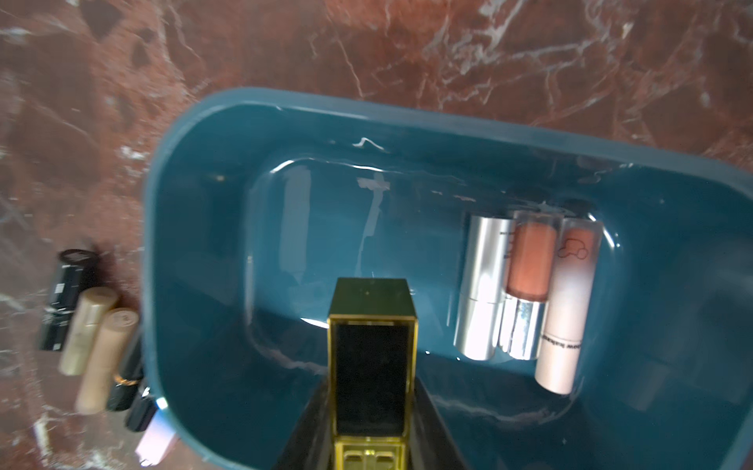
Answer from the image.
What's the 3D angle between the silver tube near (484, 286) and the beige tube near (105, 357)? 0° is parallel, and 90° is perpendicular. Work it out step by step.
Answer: Ends: lower (472, 359); upper (495, 217)
Axis, upper to lower (right, down, forward): x=-0.10, y=0.98, z=0.16
Other ends: upper (124, 308); lower (83, 414)
Other axis, lower to upper: x=0.53, y=-0.83, z=-0.19
Result: 26°.
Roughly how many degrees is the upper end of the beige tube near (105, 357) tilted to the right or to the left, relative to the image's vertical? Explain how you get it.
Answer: Ends: upper (124, 308); lower (83, 414)
Result: To the right by 21°.
